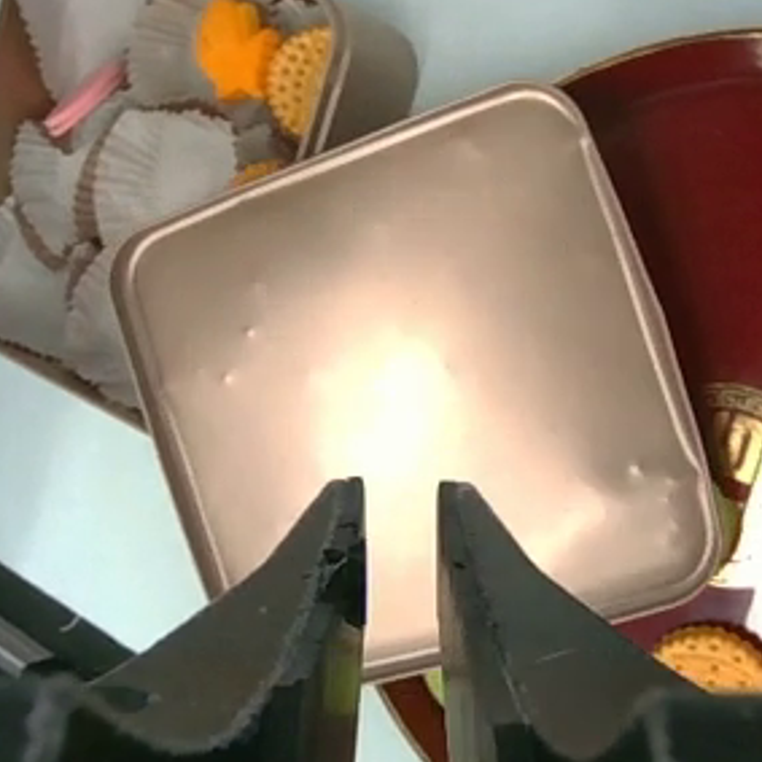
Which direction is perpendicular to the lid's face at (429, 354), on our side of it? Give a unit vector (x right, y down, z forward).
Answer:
x=-0.32, y=0.08, z=-0.94
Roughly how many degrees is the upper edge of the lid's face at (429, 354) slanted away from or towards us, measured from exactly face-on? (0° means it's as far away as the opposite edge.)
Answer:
towards by 3°
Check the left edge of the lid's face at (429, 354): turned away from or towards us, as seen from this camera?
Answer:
away
